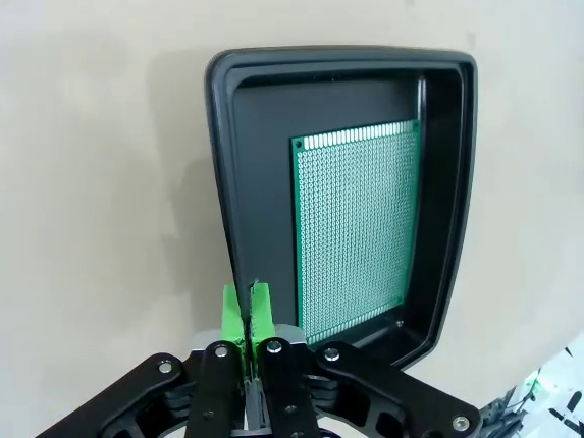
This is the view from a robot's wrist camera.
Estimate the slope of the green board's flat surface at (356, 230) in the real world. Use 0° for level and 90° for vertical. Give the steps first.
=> Normal (right, down, forward): [0.44, 0.35, -0.82]
Up: [0.37, 0.30, -0.88]
Result: 6°
